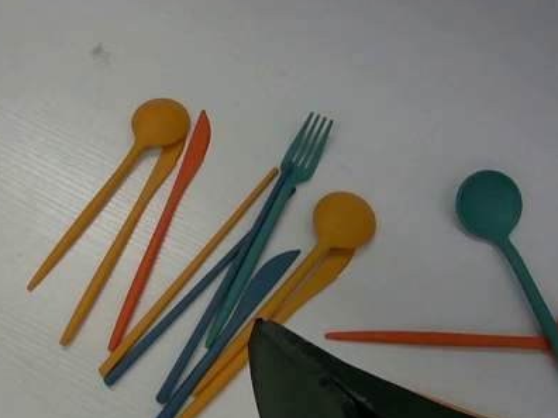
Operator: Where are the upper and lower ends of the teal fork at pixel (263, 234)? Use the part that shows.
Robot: (322, 116) and (207, 346)
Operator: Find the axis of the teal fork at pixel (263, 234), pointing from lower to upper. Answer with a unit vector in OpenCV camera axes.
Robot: [0.40, -0.84, 0.36]
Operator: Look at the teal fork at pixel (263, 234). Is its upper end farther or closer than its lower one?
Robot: Farther
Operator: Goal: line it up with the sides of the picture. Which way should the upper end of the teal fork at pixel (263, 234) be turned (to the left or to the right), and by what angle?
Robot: Turn it 27 degrees left
